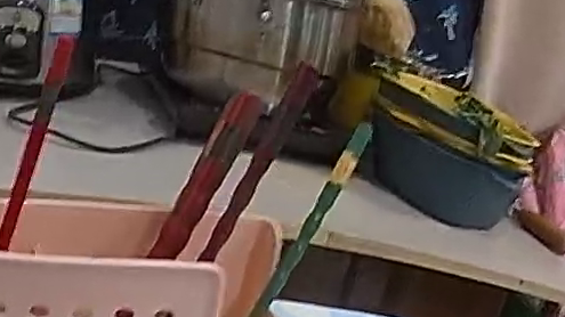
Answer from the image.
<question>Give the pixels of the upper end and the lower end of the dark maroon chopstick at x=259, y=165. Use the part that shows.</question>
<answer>x=312, y=66 and x=202, y=264</answer>
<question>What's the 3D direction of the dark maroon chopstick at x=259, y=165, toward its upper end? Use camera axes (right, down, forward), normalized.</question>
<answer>(0.52, -0.85, -0.09)</answer>
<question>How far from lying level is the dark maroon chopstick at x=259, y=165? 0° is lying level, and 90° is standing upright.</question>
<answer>70°</answer>
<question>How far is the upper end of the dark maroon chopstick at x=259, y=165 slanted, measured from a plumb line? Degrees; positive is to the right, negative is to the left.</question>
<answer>18</answer>
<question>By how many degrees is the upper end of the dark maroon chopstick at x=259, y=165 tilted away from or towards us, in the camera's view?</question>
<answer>7° towards</answer>
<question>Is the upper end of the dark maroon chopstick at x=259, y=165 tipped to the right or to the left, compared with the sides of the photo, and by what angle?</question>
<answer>29° right</answer>
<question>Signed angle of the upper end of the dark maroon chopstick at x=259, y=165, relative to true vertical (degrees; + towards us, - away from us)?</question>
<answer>-9</answer>
